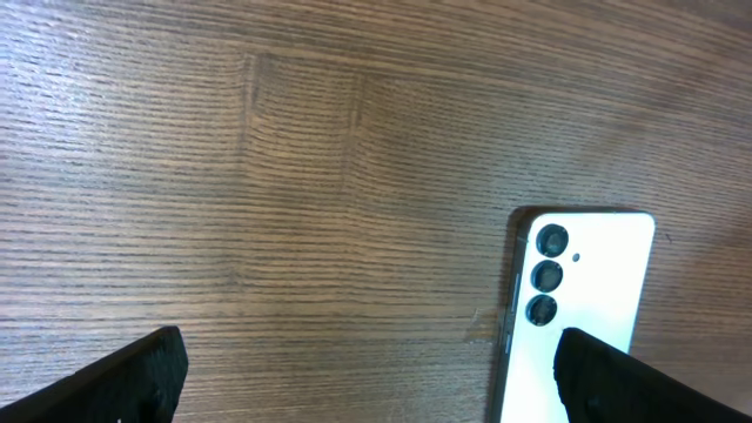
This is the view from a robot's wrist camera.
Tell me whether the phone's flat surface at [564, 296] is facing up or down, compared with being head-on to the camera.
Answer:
Down.
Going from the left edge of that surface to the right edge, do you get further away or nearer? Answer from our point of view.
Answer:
Further away.
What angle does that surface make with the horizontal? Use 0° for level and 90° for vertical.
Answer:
2 degrees.
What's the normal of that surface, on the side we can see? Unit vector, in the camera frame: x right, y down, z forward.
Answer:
x=0.26, y=0.24, z=-0.94
